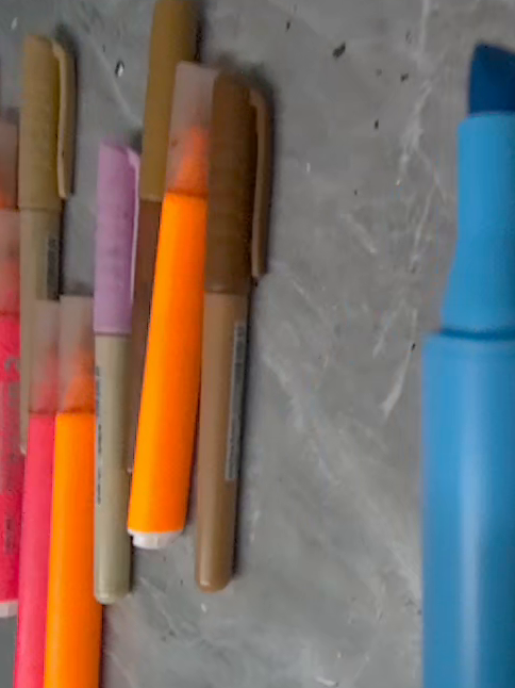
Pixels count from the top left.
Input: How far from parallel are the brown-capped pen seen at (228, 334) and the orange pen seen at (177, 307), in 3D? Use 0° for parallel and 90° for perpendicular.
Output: 1°.
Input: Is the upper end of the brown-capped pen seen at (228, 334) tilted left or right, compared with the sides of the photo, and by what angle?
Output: 4° right.
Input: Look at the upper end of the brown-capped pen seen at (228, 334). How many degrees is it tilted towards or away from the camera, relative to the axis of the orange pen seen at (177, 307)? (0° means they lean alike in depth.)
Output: 1° towards.
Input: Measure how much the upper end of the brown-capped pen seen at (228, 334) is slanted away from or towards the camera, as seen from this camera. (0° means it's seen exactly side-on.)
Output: 3° towards.
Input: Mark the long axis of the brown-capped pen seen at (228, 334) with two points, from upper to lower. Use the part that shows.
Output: (245, 77) and (211, 591)
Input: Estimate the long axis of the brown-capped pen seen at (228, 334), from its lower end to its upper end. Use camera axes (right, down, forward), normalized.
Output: (0.07, -1.00, -0.06)
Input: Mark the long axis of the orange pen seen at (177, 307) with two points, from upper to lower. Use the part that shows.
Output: (197, 64) and (157, 549)
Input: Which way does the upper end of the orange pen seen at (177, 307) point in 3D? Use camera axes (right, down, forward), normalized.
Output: (0.09, -1.00, -0.05)
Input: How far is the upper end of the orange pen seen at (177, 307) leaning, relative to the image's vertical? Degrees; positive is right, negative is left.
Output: 5
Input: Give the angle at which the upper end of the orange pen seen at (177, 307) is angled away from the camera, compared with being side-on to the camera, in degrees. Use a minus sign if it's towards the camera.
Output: -1
